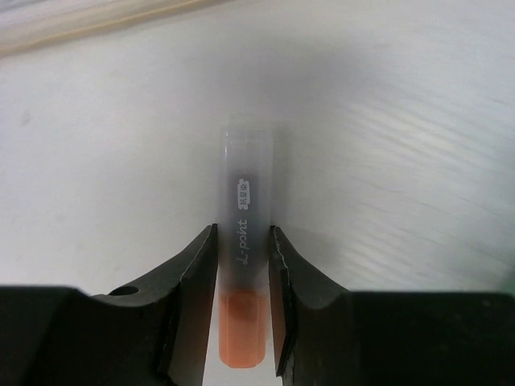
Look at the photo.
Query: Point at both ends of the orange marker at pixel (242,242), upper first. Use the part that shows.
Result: (244,128) and (240,367)
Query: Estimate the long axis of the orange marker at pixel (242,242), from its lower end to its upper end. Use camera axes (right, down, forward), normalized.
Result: [0.02, -0.99, -0.12]
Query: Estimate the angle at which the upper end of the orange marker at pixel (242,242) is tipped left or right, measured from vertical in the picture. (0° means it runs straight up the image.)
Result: right by 1°
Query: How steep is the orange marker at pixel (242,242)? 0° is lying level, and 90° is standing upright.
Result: 10°
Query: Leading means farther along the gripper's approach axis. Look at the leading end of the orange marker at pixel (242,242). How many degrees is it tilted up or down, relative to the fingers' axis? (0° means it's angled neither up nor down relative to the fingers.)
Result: up by 47°
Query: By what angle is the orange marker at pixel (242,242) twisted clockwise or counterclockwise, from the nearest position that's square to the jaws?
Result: clockwise by 1°
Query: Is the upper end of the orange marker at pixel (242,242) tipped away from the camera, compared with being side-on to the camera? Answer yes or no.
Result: no
